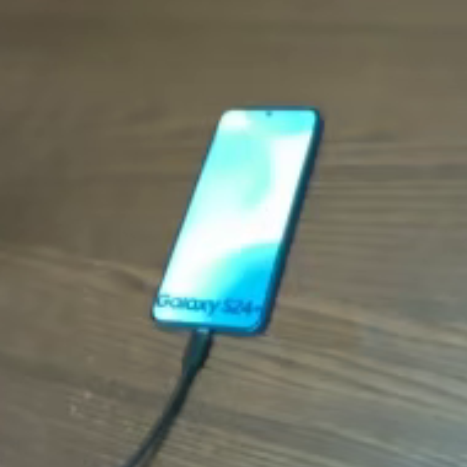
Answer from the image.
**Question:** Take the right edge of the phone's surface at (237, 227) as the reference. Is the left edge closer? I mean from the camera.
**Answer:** no

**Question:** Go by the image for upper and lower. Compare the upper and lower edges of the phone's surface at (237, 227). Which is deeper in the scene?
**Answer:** the upper edge

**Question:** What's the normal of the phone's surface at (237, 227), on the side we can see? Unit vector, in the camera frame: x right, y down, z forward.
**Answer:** (-0.41, -0.48, -0.78)

